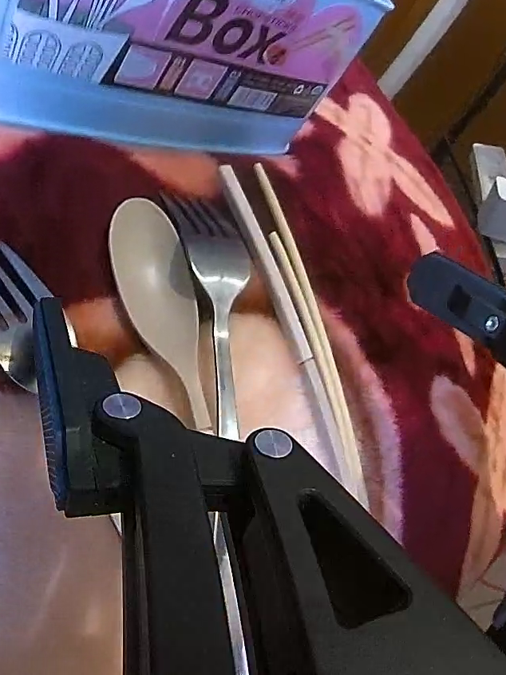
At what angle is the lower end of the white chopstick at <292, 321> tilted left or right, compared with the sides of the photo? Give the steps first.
Ends: lower <346, 480>; upper <219, 167>
Result: 22° right

